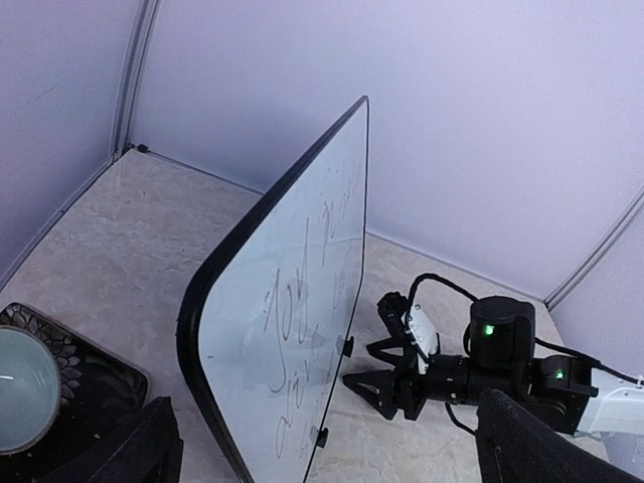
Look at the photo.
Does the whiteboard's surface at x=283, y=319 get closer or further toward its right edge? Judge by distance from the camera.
Further.
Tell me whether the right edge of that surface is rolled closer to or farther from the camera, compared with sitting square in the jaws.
Farther from the camera.
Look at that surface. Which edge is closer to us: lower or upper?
The upper edge.
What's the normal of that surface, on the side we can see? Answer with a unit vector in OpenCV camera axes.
[0.97, 0.11, -0.22]
